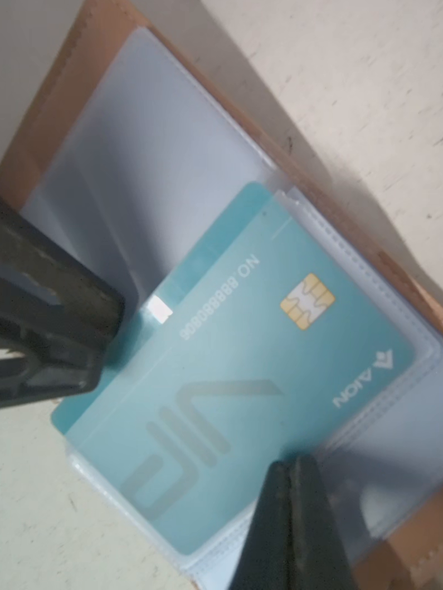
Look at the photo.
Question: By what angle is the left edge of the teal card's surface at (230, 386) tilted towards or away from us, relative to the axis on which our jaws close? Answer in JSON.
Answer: {"direction": "away", "degrees": 12}

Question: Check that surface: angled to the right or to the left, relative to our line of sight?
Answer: left

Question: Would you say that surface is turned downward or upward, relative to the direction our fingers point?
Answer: up

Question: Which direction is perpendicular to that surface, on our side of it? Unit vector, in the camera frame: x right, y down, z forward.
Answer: x=-0.32, y=0.18, z=-0.93

